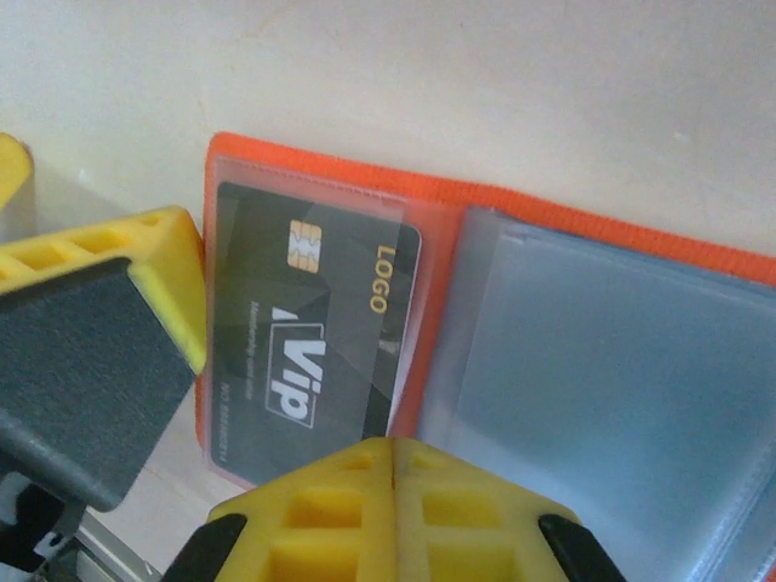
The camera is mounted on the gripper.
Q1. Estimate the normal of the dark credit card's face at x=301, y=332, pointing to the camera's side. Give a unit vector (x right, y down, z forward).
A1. x=-0.38, y=0.26, z=-0.89

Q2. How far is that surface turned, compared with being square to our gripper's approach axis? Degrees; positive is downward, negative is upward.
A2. -10

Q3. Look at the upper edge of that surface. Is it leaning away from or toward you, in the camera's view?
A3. Toward me.

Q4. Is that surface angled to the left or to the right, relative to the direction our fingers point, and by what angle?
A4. 23° to the left.

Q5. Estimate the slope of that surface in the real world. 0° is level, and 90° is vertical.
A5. 4°.

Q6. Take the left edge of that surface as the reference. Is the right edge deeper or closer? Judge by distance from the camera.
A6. Closer.

